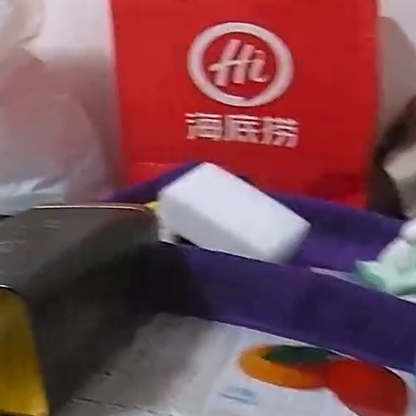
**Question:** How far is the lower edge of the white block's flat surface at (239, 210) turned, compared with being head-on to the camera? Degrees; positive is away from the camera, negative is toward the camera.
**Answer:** -41

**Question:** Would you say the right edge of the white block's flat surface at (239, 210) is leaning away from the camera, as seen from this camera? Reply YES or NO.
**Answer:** YES

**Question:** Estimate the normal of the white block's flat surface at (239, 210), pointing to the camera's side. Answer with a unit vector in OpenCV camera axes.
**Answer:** x=0.12, y=-0.65, z=-0.75

